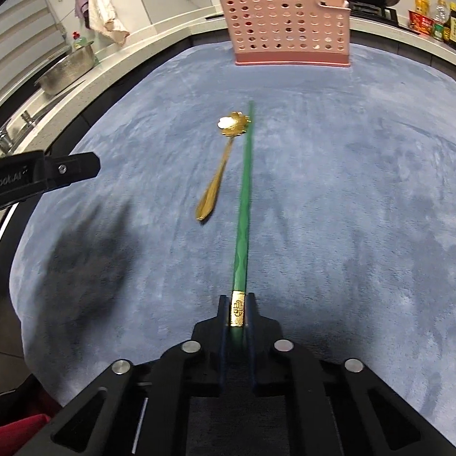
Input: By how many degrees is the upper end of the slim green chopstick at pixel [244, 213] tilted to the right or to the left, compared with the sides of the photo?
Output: 4° to the right
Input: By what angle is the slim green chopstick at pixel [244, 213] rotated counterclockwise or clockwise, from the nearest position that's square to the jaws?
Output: 5° clockwise
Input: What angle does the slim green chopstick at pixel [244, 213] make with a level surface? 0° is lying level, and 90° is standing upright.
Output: 1°
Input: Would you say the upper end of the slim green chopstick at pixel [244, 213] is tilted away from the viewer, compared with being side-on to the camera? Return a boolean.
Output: true
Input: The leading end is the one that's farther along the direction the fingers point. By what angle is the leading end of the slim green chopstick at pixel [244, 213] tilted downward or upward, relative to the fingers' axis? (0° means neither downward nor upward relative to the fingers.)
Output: 50° upward
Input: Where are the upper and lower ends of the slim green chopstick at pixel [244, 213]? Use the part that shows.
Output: [251, 101] and [236, 326]
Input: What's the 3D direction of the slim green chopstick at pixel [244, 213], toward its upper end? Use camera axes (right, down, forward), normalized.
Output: [0.09, -0.86, 0.50]
